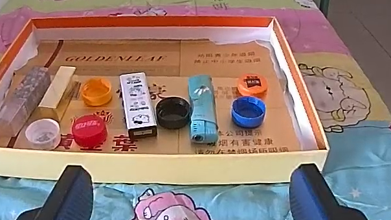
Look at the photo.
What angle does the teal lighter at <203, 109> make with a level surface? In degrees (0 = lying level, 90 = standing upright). 3 deg
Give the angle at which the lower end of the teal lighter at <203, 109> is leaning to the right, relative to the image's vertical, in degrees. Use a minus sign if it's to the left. 5
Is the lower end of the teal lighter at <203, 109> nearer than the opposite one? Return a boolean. true
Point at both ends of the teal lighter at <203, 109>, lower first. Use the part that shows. <205, 145> and <200, 74>
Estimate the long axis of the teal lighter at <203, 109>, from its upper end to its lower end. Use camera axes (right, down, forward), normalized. x=0.04, y=0.66, z=-0.75
